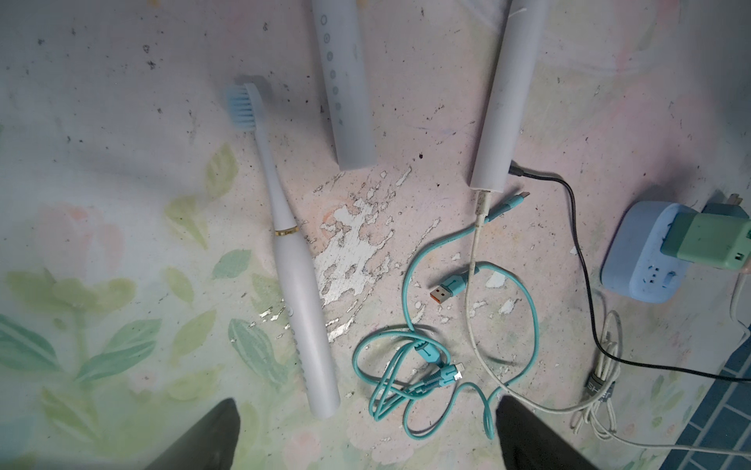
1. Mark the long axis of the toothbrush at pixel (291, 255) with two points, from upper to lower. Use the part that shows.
(247, 83) and (331, 415)
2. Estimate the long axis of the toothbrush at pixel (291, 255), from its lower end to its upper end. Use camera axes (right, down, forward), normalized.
(-0.17, -0.96, -0.22)
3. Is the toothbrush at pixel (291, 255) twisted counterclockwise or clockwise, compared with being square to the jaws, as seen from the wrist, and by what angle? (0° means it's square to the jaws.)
counterclockwise by 10°
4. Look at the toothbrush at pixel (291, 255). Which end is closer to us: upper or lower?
upper
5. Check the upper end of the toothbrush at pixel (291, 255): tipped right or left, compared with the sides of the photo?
left
